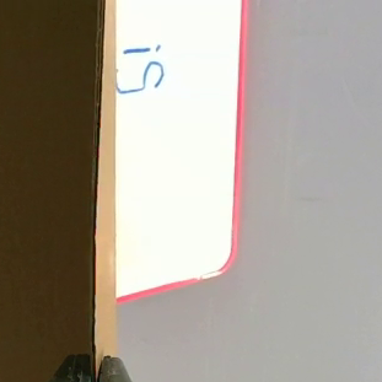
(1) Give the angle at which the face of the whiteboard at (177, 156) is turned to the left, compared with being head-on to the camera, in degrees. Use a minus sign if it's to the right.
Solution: -39
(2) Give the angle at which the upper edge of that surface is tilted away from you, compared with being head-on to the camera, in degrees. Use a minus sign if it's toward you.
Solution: -6
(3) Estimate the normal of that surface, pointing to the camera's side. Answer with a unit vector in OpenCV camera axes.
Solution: (0.64, 0.13, -0.76)
